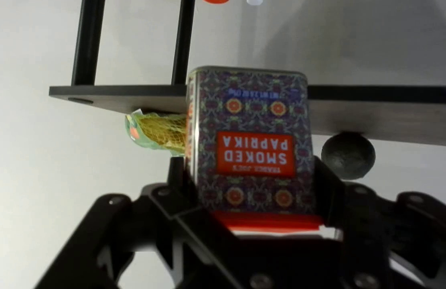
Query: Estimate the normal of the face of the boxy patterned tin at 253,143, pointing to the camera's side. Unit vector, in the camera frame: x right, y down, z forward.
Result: (0.20, -0.30, -0.93)
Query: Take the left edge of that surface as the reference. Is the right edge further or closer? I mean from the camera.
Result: Further.
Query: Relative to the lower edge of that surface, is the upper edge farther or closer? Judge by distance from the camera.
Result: Farther.
